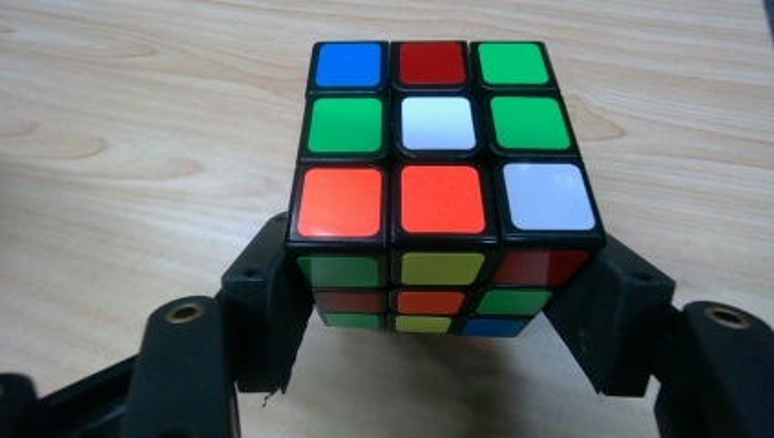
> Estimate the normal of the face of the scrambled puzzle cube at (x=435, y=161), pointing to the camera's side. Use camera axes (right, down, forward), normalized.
x=-0.02, y=-0.46, z=-0.89
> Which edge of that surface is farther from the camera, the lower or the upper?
Upper
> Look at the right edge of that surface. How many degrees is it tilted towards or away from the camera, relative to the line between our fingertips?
2° towards
